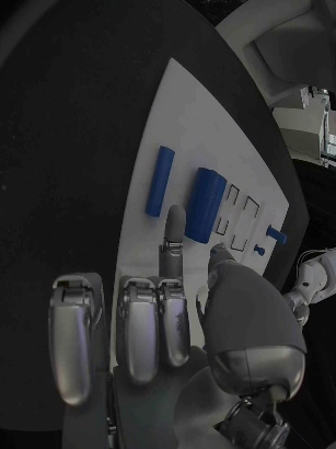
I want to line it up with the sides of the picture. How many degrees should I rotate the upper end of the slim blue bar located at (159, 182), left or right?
turn it left by 13 deg
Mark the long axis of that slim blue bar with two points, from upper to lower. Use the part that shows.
(167, 147) and (151, 216)
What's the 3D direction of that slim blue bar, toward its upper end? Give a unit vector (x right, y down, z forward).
x=0.27, y=-0.94, z=-0.21
